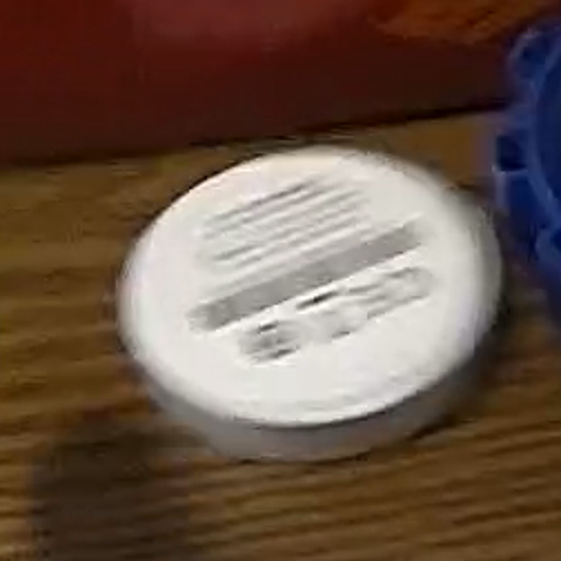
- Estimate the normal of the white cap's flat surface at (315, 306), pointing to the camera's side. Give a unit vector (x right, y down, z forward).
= [-0.09, -0.62, -0.78]
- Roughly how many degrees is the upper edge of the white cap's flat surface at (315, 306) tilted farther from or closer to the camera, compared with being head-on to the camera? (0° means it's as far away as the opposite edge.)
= 38 degrees farther
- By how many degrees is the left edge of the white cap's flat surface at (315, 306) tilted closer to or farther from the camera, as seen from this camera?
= 6 degrees farther
